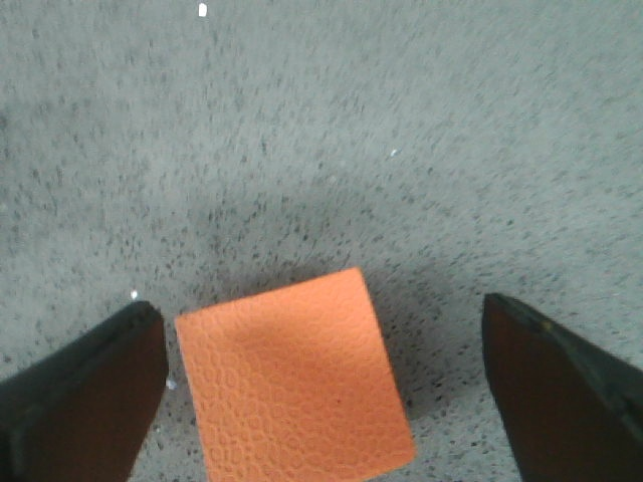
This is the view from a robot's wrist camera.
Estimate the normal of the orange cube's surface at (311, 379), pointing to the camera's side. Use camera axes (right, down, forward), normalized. (0.12, -0.34, -0.93)
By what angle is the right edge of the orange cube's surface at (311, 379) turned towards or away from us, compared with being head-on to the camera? Away from us by 6 degrees.
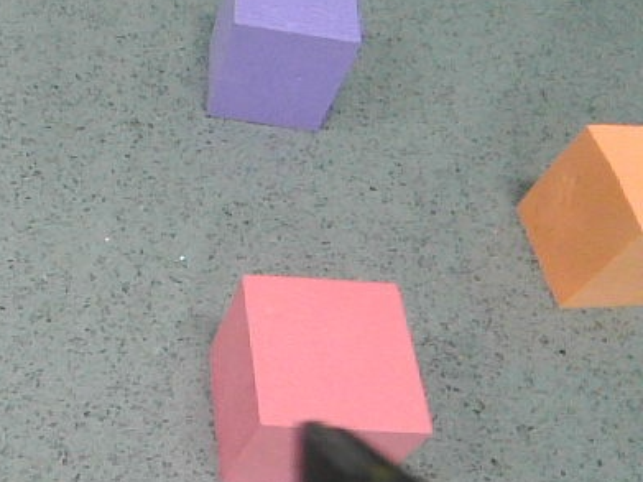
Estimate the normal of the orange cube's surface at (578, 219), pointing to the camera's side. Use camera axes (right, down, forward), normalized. (-0.93, 0.00, -0.36)
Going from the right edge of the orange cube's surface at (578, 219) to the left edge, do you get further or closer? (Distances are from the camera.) Further.
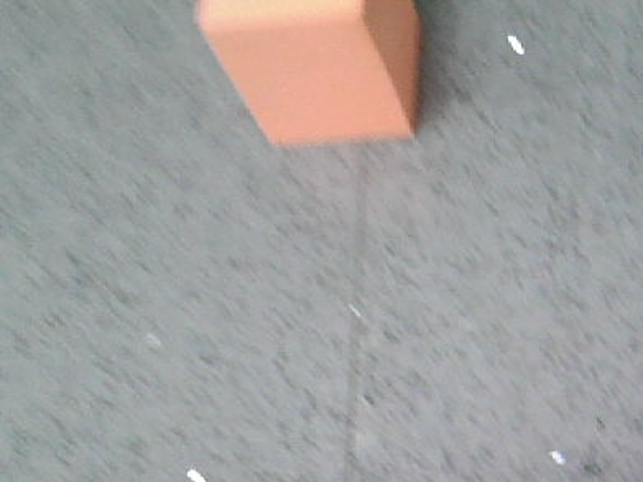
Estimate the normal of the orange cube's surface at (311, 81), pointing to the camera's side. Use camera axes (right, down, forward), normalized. (-0.11, 0.84, -0.53)
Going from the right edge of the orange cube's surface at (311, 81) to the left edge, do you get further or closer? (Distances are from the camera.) Further.
